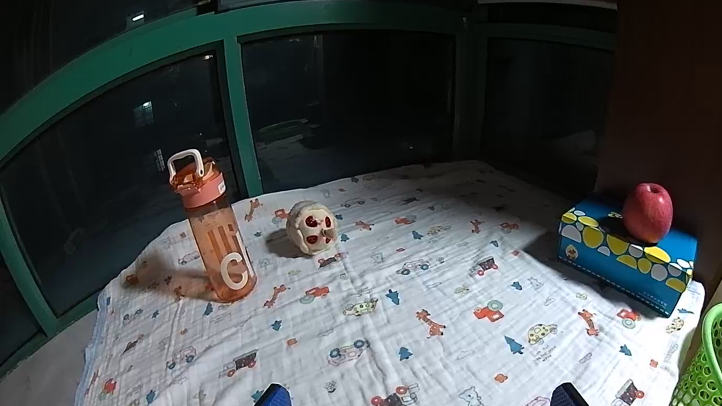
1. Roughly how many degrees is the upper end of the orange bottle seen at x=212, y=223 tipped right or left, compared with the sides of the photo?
left by 19 degrees
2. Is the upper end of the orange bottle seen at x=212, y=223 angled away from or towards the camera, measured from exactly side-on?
towards the camera
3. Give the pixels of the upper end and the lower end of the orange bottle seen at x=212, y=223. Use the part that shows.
x=190, y=147 and x=242, y=297
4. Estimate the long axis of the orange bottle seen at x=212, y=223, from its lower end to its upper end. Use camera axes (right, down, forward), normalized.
[-0.12, -0.92, -0.38]
